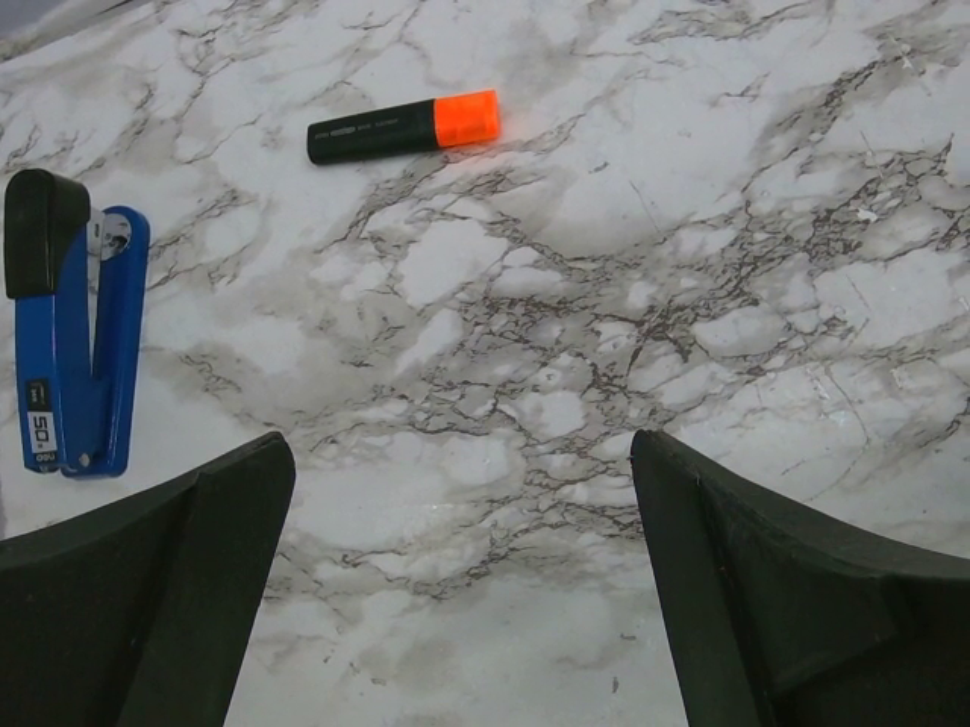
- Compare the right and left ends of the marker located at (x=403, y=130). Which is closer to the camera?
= Right
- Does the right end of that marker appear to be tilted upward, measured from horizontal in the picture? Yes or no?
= Yes
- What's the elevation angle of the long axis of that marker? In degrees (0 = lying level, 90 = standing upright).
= 3°
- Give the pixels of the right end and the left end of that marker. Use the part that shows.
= (x=499, y=113) and (x=306, y=147)
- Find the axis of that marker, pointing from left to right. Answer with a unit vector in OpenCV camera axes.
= (0.98, -0.10, -0.19)
